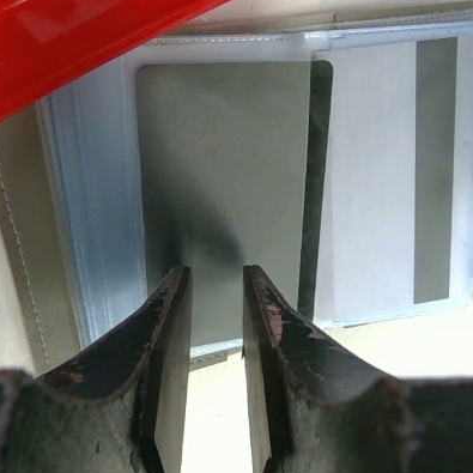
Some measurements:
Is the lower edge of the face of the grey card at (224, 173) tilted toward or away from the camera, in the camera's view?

away

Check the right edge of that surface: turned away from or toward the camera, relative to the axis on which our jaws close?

away

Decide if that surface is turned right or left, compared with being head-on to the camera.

right

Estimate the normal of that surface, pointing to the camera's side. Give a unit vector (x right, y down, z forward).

x=0.38, y=0.34, z=-0.86

